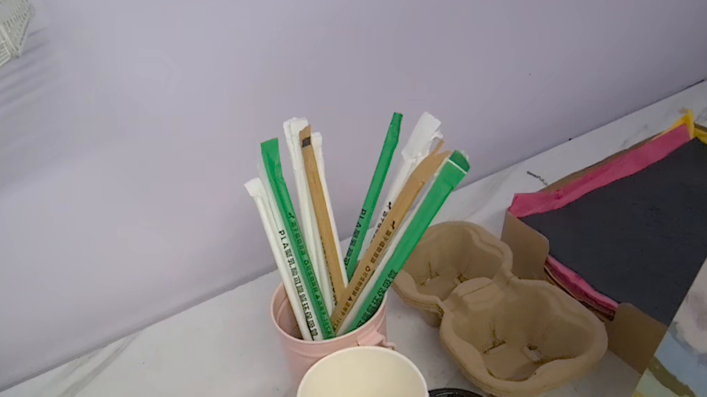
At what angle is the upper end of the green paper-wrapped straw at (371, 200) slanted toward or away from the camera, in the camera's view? Toward by 13°
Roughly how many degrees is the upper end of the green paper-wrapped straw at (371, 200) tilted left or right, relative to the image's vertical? Right by 19°
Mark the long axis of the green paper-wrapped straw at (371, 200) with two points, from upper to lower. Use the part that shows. (400, 113) and (345, 276)
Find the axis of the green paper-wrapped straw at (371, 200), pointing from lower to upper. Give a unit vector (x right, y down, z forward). (0.30, -0.93, -0.23)
